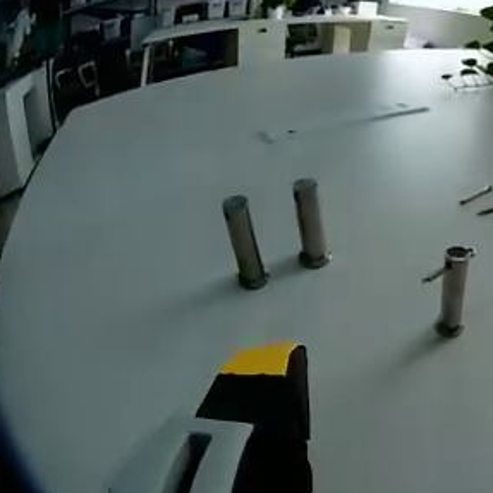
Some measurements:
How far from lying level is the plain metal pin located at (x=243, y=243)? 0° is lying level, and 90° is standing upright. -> 88 degrees.
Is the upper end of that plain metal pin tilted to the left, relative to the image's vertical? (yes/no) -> Yes.
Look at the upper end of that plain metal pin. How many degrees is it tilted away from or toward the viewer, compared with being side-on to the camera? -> 34 degrees toward the viewer.
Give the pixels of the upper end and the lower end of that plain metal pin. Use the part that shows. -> (x=232, y=196) and (x=257, y=288)
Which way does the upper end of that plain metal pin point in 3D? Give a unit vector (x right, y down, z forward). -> [-0.22, -0.80, -0.57]
